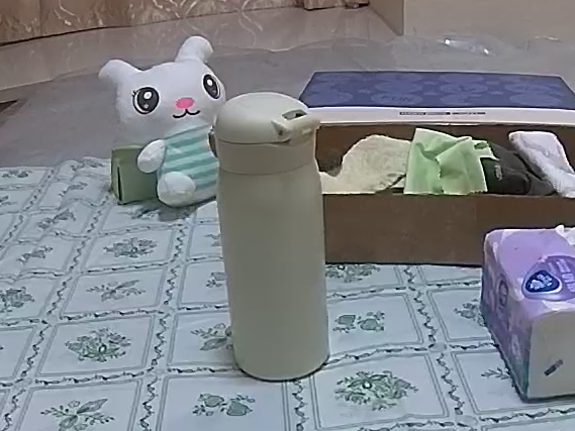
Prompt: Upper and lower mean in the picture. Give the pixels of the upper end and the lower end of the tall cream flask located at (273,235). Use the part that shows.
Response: (263,91) and (286,379)

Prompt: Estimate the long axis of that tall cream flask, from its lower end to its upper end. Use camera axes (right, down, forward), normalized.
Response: x=-0.07, y=-0.93, z=-0.35

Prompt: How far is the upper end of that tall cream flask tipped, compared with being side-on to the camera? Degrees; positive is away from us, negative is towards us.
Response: -23

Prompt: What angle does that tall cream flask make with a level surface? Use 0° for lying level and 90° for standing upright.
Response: 87 deg.

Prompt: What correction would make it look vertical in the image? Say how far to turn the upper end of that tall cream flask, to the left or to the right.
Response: Turn it to the right by 5 deg.

